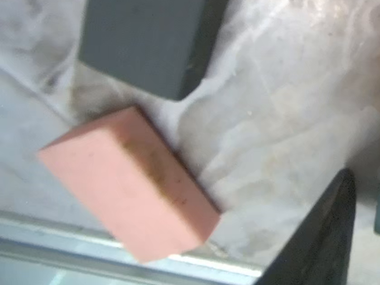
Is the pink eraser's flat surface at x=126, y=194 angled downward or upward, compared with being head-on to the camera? Down.
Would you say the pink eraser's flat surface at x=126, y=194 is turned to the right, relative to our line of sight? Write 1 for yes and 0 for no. 0
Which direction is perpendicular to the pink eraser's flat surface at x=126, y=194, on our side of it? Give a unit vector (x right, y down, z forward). [-0.51, 0.59, -0.62]
